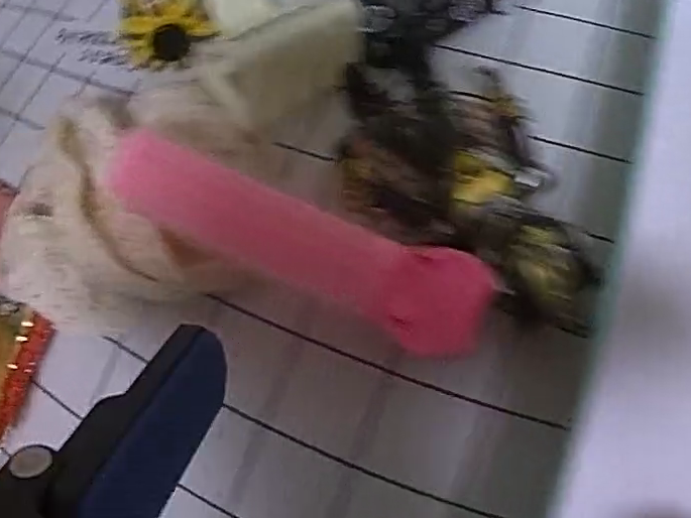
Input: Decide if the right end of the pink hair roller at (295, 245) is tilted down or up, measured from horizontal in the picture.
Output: Down.
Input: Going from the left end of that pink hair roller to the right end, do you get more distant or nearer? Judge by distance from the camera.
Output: Nearer.
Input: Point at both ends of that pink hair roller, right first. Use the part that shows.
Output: (482, 327) and (115, 152)
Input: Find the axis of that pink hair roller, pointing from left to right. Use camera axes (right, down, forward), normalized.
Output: [0.90, 0.40, -0.17]
